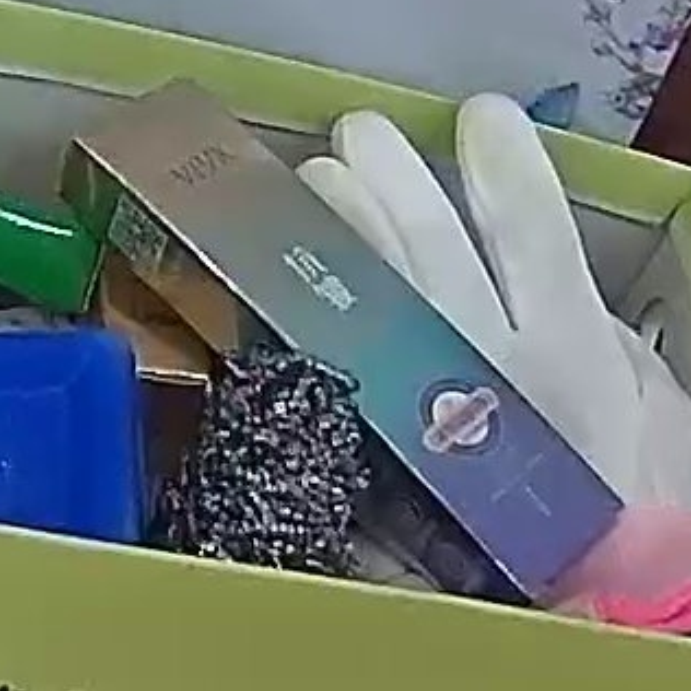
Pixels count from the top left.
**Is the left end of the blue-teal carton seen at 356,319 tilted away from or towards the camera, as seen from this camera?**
away from the camera

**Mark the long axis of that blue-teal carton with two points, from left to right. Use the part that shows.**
114,90 and 586,560

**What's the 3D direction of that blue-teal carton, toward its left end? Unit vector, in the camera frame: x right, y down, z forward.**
x=-0.70, y=-0.69, z=0.21

